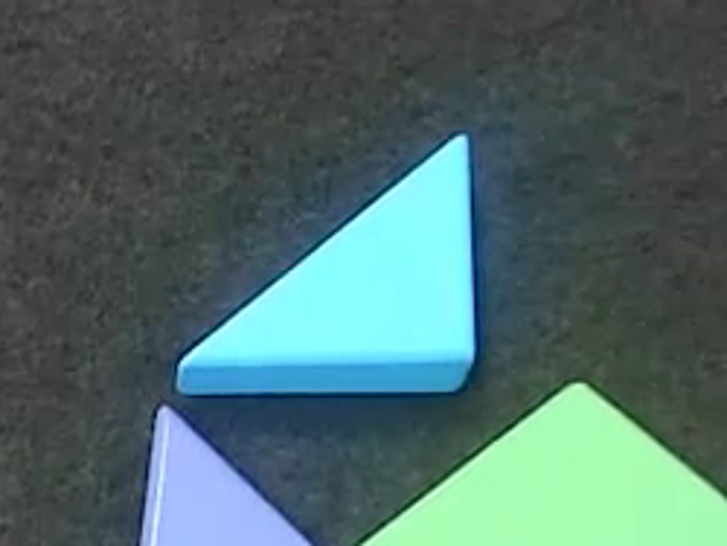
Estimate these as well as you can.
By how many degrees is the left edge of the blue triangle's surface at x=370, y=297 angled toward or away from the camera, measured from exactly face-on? toward by 8°
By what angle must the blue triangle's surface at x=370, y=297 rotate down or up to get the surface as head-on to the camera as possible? turn it down by 35°
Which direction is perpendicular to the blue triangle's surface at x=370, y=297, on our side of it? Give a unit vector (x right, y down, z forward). [0.11, -0.58, -0.81]
